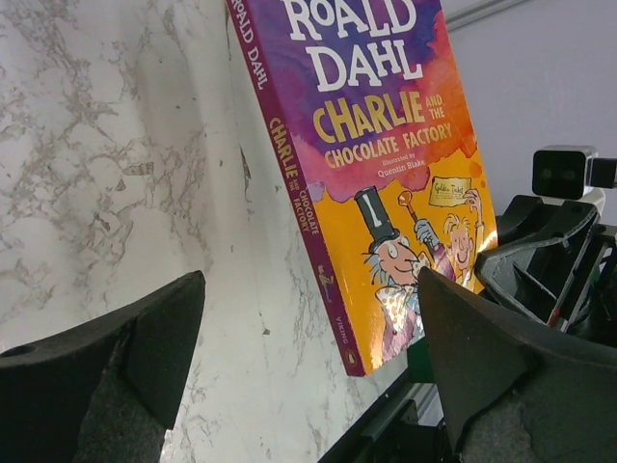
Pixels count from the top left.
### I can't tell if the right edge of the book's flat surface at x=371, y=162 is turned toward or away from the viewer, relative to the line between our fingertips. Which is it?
Away.

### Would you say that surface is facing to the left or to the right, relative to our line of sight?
Right.

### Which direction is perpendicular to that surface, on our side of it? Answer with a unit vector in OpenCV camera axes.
(0.52, -0.10, -0.85)

